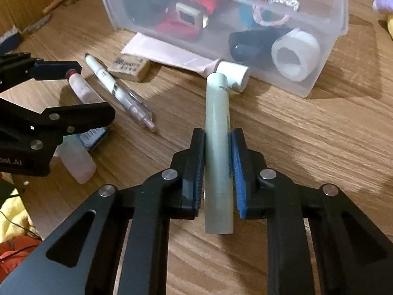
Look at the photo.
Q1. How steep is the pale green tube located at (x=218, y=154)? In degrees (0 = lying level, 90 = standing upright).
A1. 7 degrees

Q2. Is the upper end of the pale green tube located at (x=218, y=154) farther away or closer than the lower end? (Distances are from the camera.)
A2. farther away

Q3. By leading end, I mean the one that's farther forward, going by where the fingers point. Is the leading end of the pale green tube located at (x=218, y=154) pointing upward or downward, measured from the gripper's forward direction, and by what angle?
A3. 41 degrees up

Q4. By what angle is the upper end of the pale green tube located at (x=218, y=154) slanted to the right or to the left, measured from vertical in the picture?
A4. 1 degree left

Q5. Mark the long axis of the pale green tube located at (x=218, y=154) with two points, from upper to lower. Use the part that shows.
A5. (x=216, y=72) and (x=219, y=235)

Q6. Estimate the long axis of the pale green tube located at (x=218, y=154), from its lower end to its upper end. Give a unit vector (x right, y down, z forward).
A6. (0.03, -0.96, 0.28)

